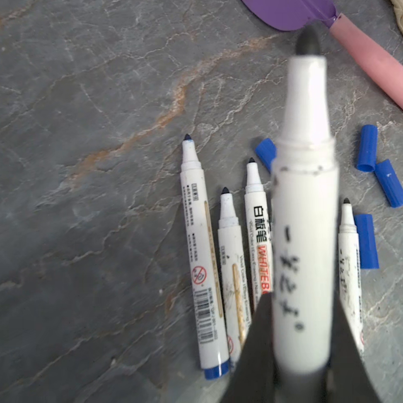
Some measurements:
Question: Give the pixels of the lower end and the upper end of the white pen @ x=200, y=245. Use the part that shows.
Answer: x=216, y=377 and x=187, y=134

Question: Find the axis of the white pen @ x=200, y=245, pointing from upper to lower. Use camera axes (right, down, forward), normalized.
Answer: x=0.15, y=0.97, z=-0.18

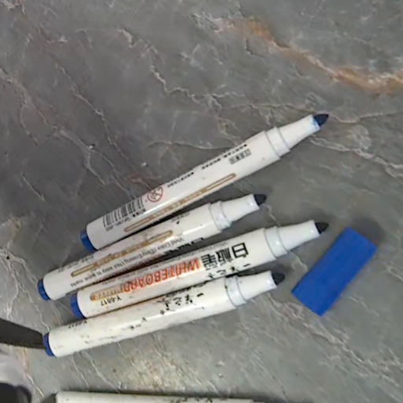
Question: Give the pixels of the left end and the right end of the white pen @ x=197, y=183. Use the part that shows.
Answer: x=84, y=243 and x=327, y=115

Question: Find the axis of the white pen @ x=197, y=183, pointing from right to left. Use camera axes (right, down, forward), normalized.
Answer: x=-0.87, y=0.45, z=0.22

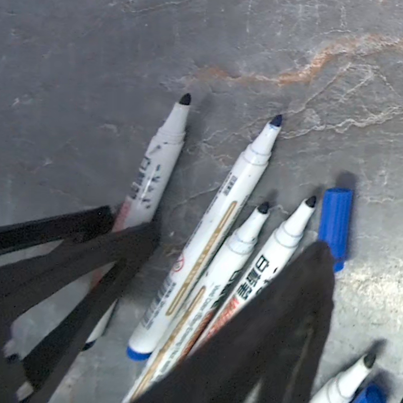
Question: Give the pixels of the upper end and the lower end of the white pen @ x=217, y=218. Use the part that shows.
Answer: x=280, y=114 and x=133, y=359

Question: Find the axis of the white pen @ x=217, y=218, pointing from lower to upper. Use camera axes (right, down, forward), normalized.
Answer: x=0.38, y=-0.79, z=-0.48

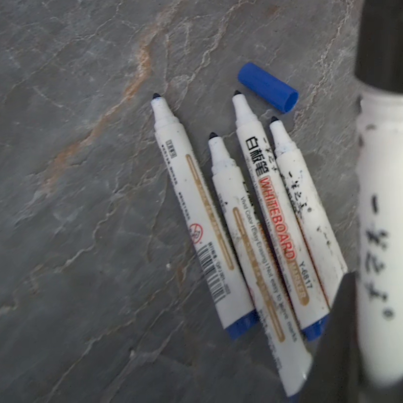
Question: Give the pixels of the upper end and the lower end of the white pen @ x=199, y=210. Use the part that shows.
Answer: x=155, y=93 and x=244, y=332

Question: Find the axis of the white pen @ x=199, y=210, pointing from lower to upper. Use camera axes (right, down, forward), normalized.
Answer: x=-0.37, y=-0.87, z=0.32

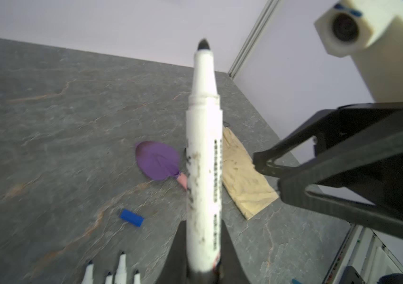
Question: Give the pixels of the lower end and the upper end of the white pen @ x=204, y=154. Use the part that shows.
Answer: x=204, y=283 and x=204, y=39

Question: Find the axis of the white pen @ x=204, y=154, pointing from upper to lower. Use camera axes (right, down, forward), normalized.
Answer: x=0.00, y=1.00, z=0.08

